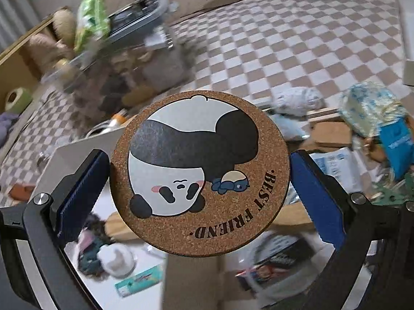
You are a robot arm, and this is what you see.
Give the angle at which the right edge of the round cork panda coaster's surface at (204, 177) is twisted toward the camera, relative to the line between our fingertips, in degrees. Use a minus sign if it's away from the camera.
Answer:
5
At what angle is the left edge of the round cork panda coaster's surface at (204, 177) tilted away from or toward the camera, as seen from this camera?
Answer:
away from the camera by 3°
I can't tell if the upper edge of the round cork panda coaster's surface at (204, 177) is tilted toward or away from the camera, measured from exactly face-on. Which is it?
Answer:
away from the camera
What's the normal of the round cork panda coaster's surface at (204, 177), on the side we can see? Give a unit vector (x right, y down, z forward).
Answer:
(-0.05, -0.38, -0.93)
